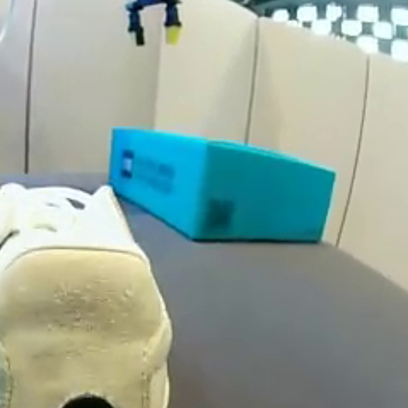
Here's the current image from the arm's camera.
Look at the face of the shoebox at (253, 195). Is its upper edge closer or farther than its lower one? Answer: Closer
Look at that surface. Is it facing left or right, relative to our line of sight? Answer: Right
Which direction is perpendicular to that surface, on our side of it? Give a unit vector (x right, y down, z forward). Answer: (0.54, 0.25, -0.80)
